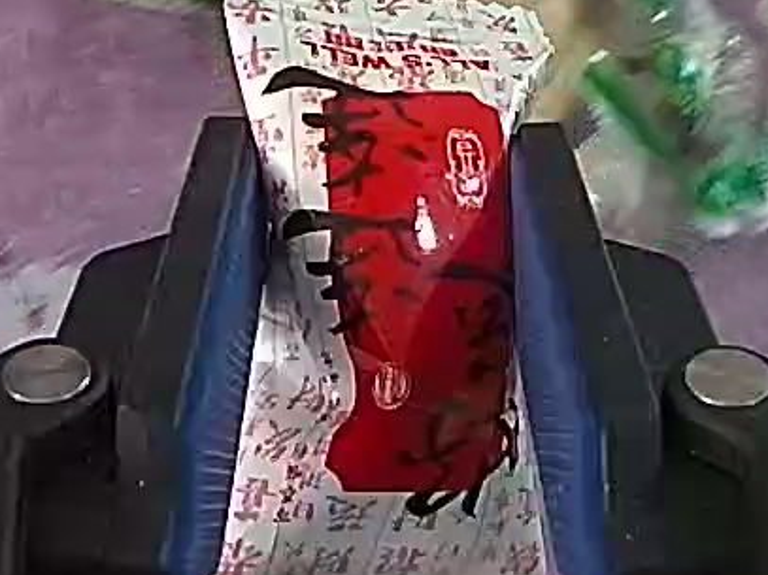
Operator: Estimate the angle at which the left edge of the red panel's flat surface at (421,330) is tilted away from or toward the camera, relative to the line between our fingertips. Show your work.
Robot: Normal (right, down, forward): x=0.15, y=0.08, z=-0.99
Line between the fingertips: x=1.00, y=0.00, z=0.02
Result: 7° toward.
